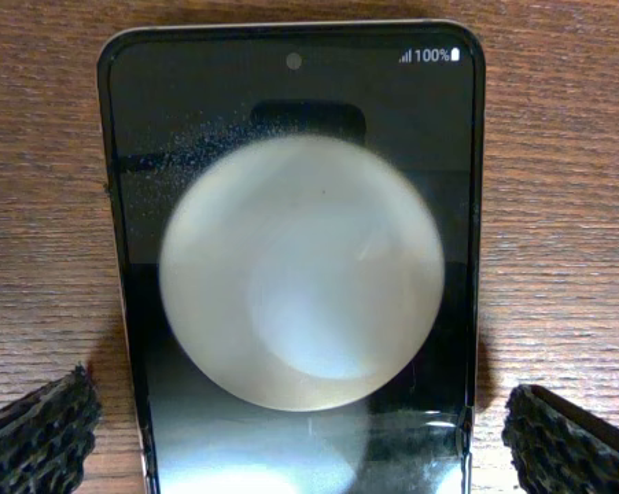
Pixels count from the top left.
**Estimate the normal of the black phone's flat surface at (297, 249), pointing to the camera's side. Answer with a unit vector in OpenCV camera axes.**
[0.05, 0.18, -0.98]

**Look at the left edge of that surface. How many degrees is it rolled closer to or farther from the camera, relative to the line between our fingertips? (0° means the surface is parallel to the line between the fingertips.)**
closer by 3 deg

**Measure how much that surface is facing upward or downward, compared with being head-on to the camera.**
down by 11 deg

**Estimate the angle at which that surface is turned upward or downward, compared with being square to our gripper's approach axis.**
up by 16 deg

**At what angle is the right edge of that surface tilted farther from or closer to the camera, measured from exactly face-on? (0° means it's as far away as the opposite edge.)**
farther by 1 deg

